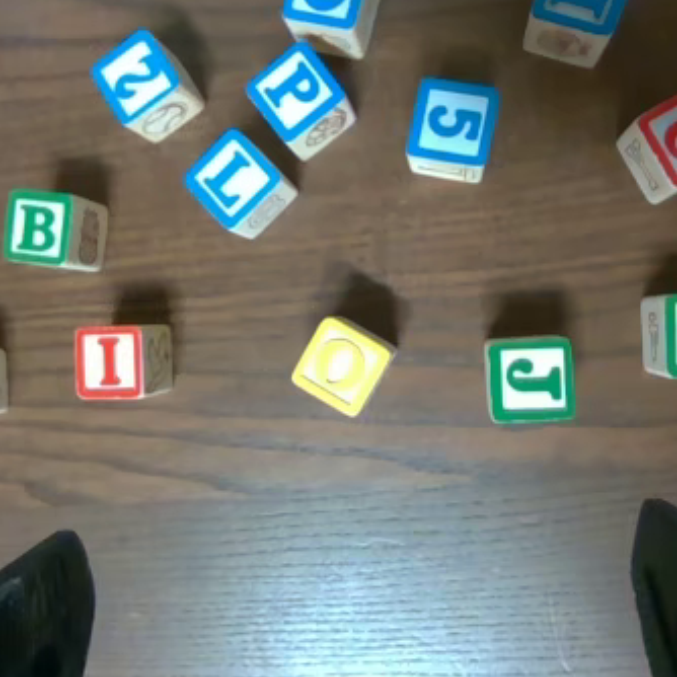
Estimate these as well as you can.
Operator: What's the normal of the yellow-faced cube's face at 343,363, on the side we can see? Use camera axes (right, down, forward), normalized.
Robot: (-0.19, 0.04, -0.98)
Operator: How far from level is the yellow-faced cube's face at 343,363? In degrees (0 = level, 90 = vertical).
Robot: 2 degrees
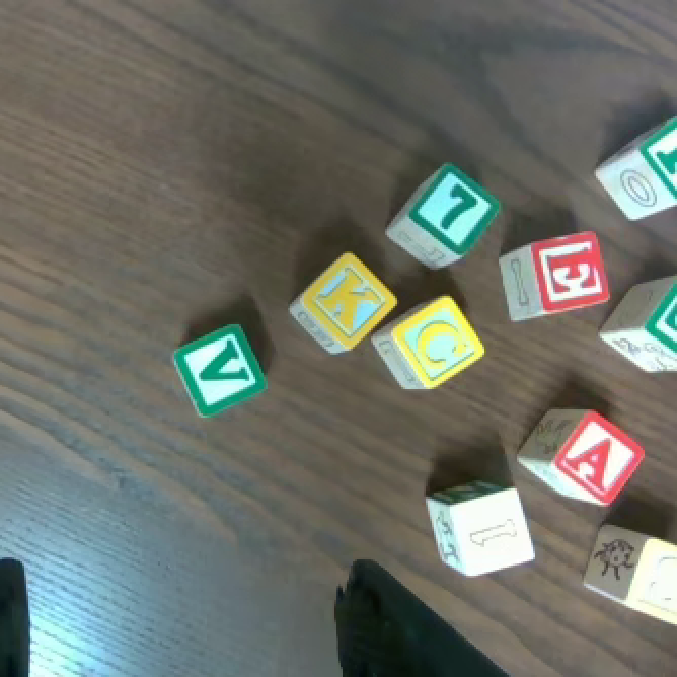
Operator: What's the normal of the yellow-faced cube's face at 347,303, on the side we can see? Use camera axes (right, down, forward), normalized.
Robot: (0.24, -0.08, -0.97)
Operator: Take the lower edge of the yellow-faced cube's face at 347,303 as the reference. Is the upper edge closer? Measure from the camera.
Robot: Nope
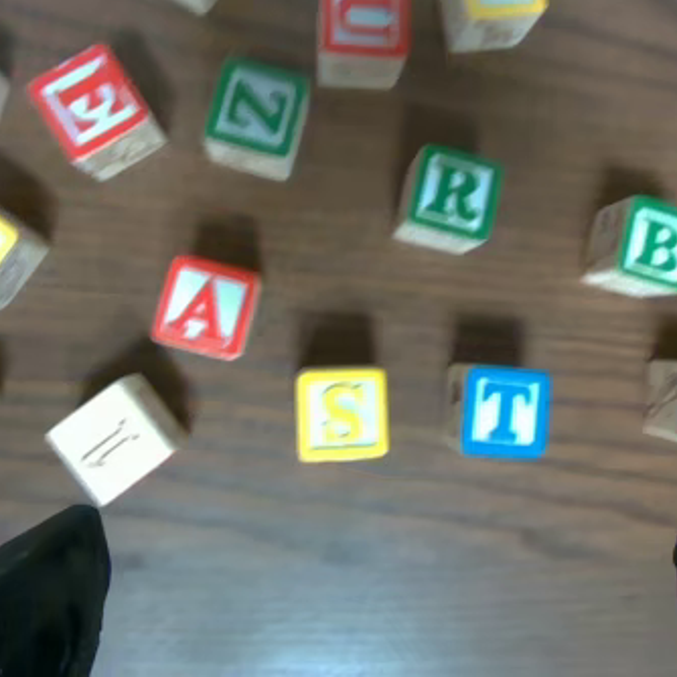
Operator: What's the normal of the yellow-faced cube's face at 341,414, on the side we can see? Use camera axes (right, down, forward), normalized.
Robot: (0.05, 0.03, -1.00)
